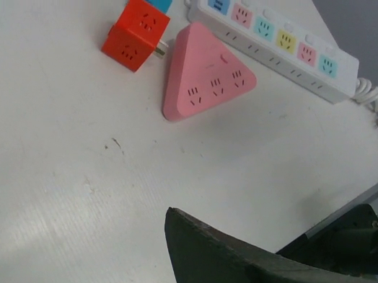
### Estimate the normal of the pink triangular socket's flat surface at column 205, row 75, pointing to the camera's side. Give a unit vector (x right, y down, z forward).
x=0.62, y=-0.13, z=-0.77

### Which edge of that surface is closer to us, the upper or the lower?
the lower edge

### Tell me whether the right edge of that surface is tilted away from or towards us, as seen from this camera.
away from us

